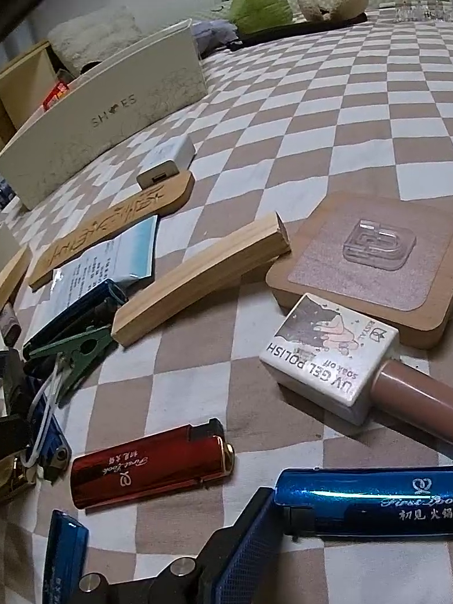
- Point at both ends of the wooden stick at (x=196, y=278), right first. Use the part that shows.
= (x=285, y=228) and (x=113, y=337)
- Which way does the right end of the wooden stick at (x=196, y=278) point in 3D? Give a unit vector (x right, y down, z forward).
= (0.83, -0.44, -0.34)
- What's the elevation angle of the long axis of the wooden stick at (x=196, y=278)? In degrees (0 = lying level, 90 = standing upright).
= 9 degrees
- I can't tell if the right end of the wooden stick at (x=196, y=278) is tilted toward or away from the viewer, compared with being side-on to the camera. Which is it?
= toward the viewer
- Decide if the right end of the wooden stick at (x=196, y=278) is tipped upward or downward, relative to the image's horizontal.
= upward
